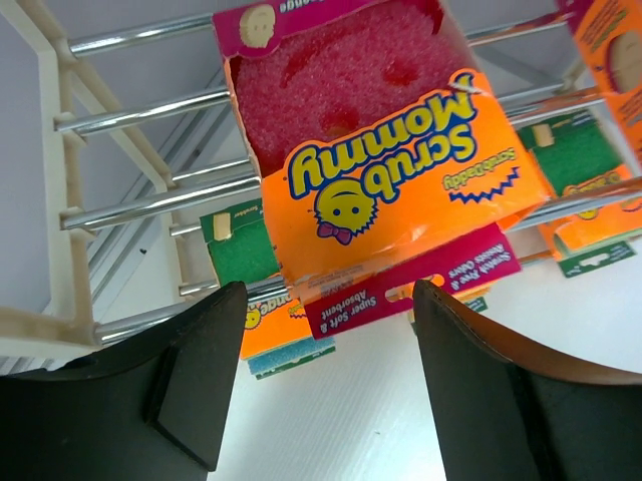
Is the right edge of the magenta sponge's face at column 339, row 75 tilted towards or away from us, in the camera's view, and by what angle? Towards us by 6 degrees
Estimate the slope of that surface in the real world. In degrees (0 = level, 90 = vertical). 7 degrees
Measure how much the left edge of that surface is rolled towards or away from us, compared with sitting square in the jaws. Away from us by 5 degrees
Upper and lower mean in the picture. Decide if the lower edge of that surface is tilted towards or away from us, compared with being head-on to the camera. Towards us
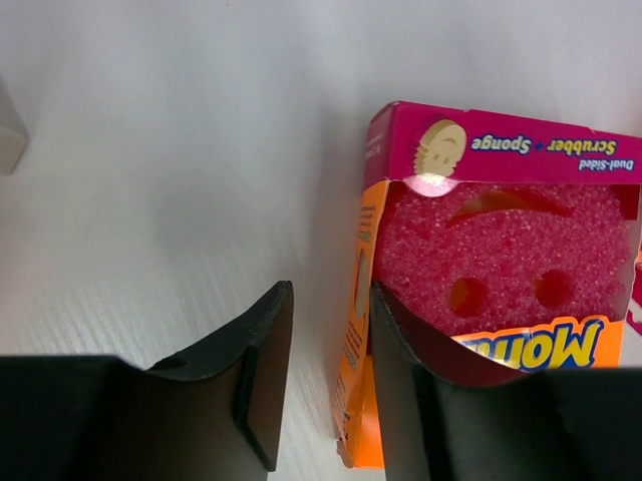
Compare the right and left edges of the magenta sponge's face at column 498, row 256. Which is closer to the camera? The left edge
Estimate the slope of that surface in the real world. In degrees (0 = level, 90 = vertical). 3 degrees
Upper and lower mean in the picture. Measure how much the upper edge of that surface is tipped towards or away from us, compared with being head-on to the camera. Towards us by 11 degrees
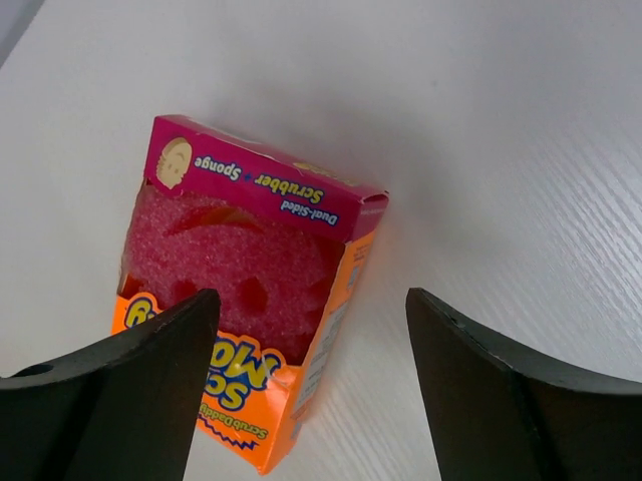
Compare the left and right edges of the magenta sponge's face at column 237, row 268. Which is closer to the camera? The right edge
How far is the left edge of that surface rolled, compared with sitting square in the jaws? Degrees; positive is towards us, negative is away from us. -23
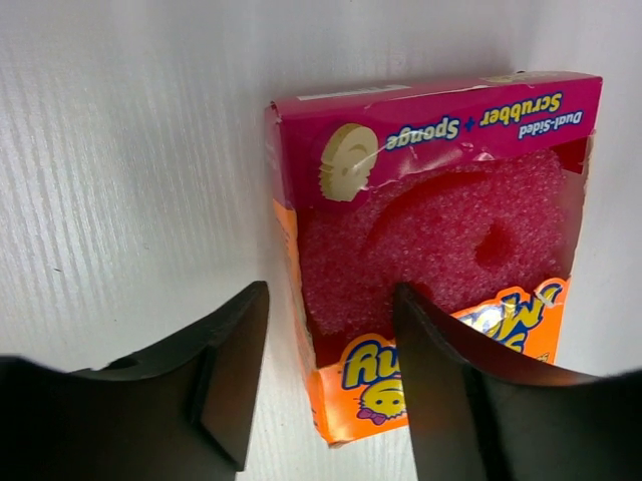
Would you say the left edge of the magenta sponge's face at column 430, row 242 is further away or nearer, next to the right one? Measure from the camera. Nearer
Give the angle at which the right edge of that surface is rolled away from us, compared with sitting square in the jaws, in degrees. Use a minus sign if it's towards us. 14
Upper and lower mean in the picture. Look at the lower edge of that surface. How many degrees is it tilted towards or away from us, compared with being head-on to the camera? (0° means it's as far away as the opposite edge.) Away from us by 26 degrees
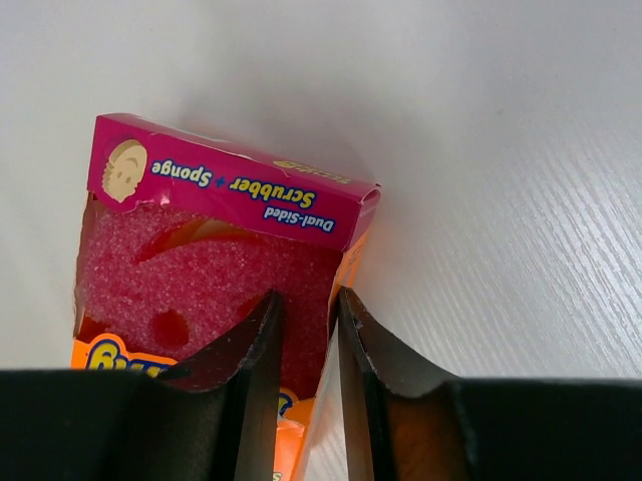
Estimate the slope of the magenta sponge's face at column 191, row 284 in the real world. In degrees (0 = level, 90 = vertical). 8 degrees
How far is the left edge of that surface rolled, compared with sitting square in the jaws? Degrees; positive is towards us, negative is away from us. -13
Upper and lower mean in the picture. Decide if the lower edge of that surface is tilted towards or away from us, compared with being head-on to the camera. Away from us
